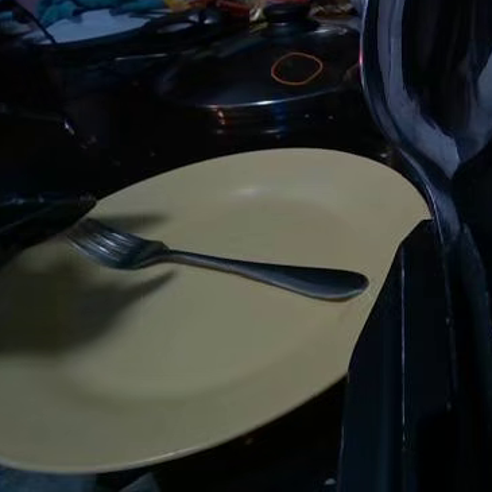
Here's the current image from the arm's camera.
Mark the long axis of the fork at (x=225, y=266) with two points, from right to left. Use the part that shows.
(x=366, y=289) and (x=64, y=239)
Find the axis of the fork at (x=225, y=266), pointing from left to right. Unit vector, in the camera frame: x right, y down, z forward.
(0.79, 0.13, -0.60)
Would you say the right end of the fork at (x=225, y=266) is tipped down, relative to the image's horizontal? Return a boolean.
True
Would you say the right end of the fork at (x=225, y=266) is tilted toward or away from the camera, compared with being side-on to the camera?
Toward
